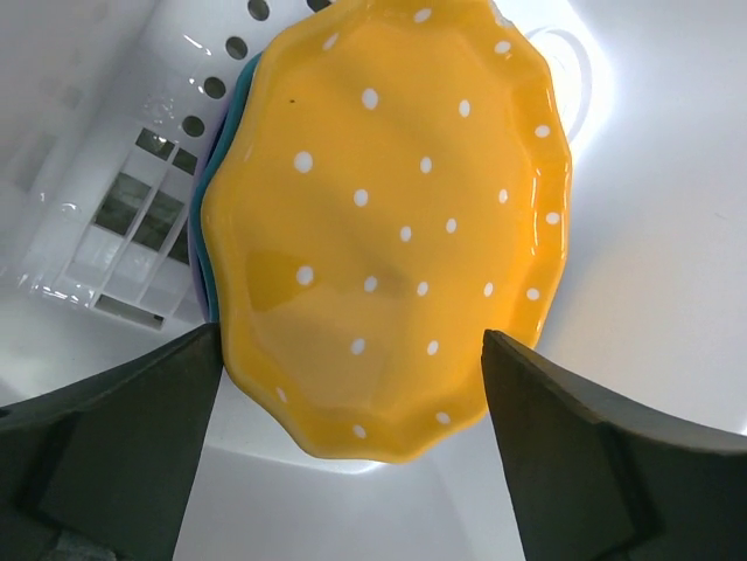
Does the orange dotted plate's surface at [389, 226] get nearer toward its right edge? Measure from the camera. no
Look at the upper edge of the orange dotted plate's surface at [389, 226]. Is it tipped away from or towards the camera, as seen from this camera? towards the camera
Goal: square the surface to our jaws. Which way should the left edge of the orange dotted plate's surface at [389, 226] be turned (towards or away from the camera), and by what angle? turn it away from the camera by 36°
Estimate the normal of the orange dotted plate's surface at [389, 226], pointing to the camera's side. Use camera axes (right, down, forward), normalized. (0.58, 0.22, -0.79)
